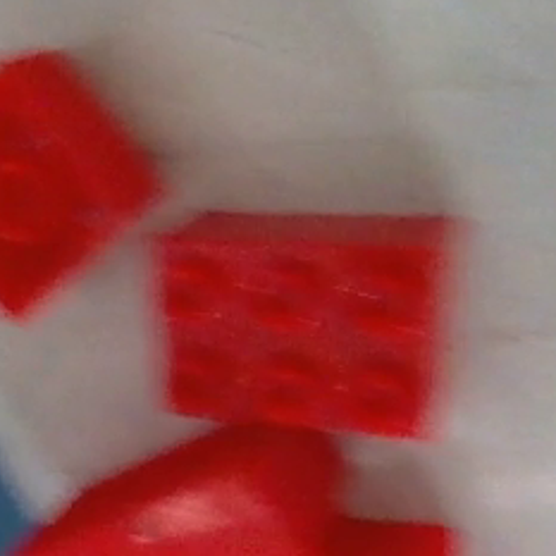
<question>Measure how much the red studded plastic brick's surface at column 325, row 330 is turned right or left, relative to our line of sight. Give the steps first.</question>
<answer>Normal (right, down, forward): x=-0.30, y=0.23, z=-0.92
Result: 16 degrees left</answer>
